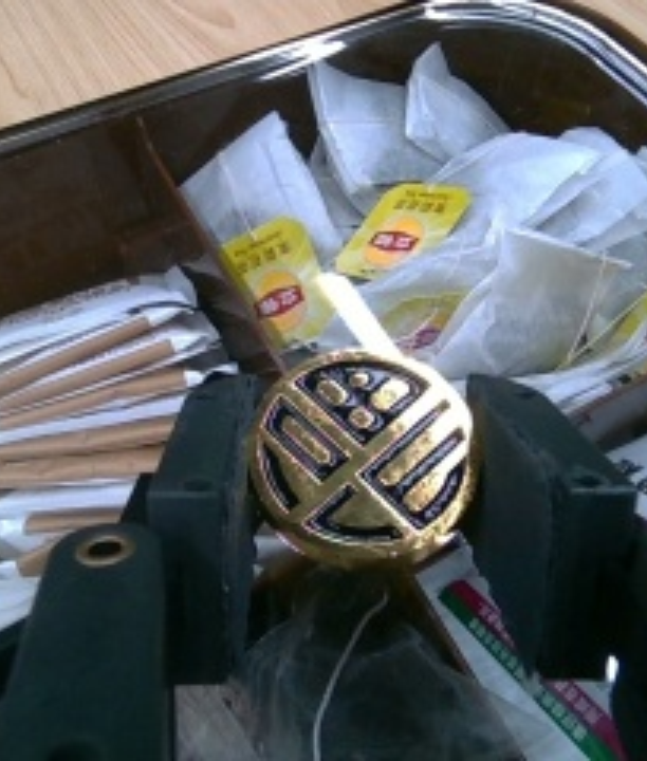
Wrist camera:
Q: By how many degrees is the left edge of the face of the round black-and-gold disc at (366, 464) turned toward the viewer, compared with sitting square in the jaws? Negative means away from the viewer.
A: -4
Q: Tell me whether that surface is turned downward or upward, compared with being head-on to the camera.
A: up
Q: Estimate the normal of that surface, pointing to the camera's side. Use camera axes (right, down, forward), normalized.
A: x=-0.03, y=-0.54, z=-0.84
